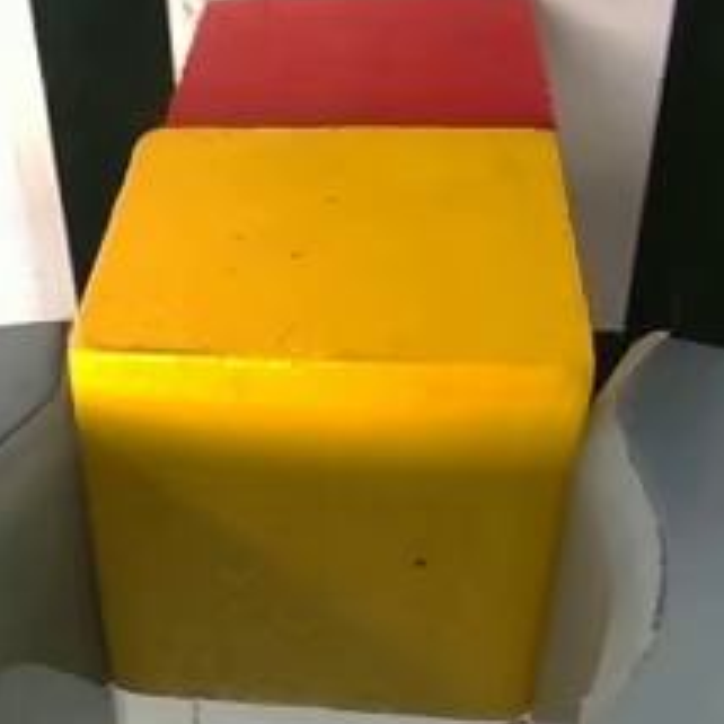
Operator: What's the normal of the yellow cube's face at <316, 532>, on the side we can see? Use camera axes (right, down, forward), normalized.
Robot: [-0.04, 0.53, -0.84]
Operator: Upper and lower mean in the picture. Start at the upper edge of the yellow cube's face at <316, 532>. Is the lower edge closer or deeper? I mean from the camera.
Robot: Deeper.
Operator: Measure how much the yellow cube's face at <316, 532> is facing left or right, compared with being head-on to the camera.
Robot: 6 deg left.
